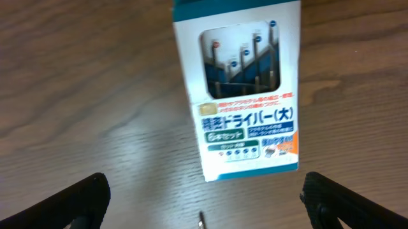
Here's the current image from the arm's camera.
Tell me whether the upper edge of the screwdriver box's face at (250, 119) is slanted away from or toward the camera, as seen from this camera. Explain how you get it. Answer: Normal (right, down, forward): (-0.01, 0.36, -0.93)
Result: toward
